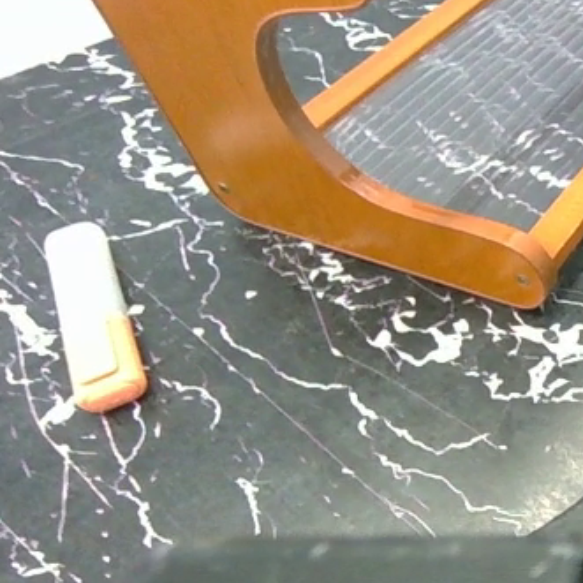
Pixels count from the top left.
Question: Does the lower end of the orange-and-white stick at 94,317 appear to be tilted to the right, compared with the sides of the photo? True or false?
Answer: true

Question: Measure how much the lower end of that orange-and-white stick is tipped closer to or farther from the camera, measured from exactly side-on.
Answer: 54 degrees closer to the camera

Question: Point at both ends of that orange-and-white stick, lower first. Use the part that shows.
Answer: 115,409 and 71,223

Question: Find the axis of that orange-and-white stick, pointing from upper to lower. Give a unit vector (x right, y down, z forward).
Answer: (0.24, 0.57, -0.78)

